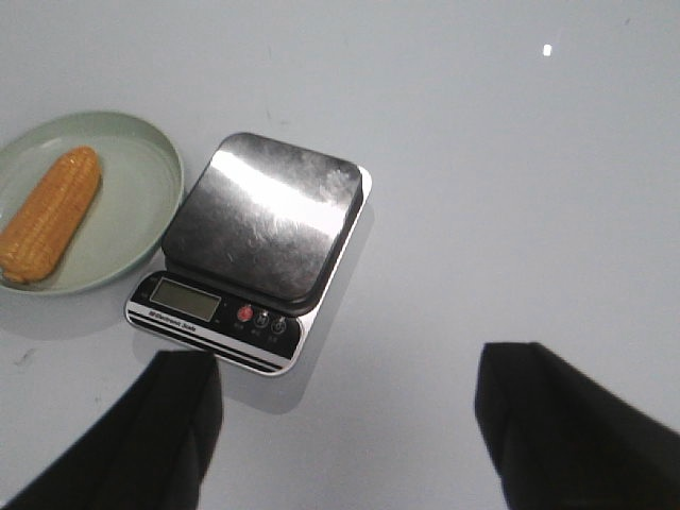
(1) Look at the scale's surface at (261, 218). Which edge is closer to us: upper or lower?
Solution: lower
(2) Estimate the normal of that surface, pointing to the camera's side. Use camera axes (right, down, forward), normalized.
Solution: (-0.03, -0.48, -0.88)
